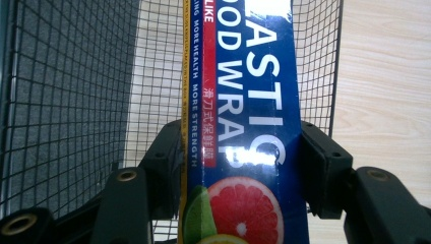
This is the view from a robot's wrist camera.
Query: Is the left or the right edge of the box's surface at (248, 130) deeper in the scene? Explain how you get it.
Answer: Normal (right, down, forward): x=0.19, y=-0.21, z=-0.96
Result: Right.
